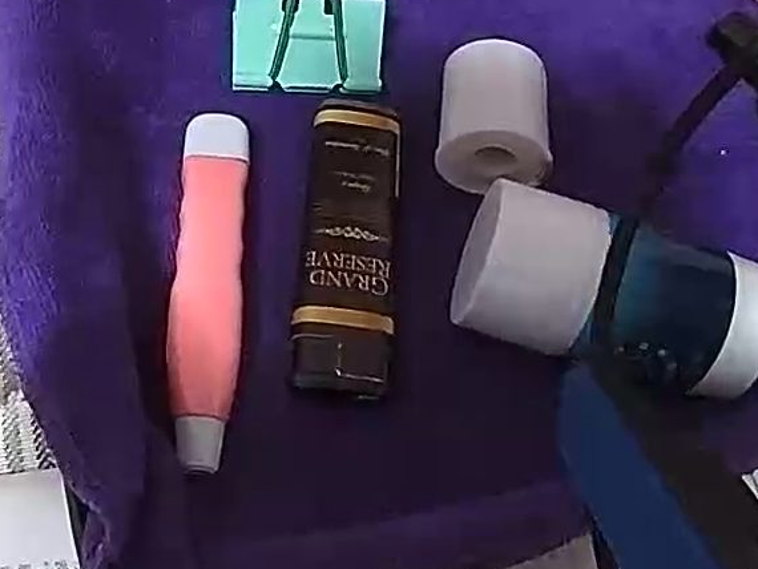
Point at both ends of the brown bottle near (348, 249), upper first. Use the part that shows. (358, 99) and (336, 399)
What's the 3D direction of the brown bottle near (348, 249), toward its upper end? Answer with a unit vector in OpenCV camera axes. [0.05, -0.90, 0.42]
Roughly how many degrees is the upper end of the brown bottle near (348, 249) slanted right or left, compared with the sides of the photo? 4° right
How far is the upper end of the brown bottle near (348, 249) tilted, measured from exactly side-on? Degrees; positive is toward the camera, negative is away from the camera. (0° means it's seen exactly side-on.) -28
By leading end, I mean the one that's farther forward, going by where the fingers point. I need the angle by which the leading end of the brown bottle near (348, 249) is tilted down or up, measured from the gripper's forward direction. 40° up
